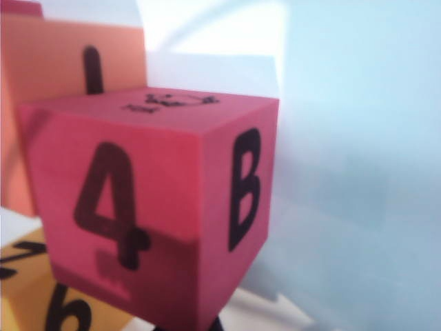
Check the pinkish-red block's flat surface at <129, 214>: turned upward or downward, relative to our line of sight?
downward
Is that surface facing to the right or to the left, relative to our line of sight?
to the left
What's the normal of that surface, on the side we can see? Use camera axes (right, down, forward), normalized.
x=-0.41, y=0.29, z=-0.87
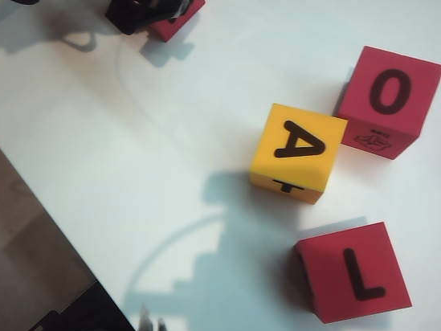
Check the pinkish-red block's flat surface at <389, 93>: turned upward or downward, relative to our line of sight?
upward
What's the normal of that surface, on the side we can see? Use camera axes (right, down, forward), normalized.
x=-0.13, y=-0.26, z=-0.96
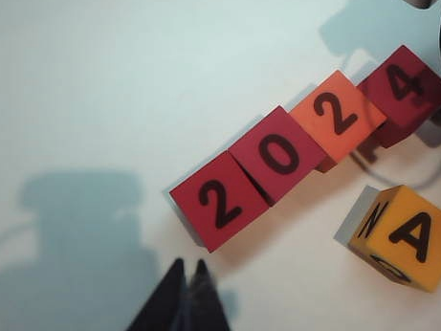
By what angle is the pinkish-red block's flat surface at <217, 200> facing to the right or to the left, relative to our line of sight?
3° to the left
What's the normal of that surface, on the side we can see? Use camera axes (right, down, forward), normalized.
x=-0.04, y=-0.15, z=-0.99
